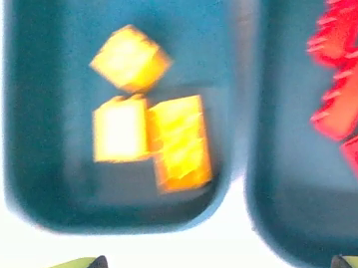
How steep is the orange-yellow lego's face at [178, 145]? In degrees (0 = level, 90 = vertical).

1°

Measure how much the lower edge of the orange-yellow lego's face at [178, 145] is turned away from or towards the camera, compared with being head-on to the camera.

towards by 5°

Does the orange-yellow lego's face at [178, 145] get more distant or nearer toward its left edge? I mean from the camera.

more distant

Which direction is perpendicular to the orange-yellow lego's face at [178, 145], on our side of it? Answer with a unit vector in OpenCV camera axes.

[-0.26, -0.11, -0.96]

